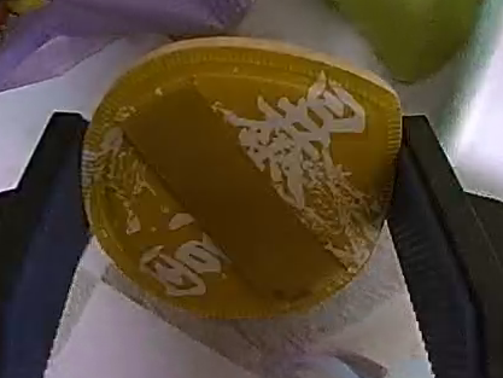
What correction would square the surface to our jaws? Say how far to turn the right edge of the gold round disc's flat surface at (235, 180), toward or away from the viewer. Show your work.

Normal (right, down, forward): (0.02, 0.56, -0.83)
Line between the fingertips: (1.00, 0.00, 0.03)
Result: turn it 1° away from the viewer

